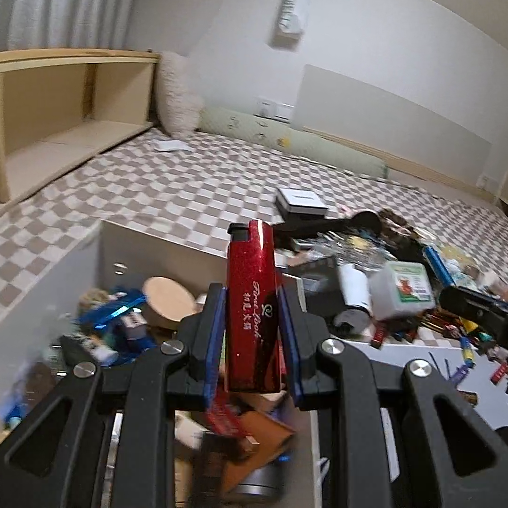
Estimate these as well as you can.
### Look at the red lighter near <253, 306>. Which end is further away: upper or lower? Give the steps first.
Ends: lower <252, 392>; upper <253, 219>
Axis, upper to lower (right, down, forward): [-0.01, 0.90, -0.43]
Result: Upper.

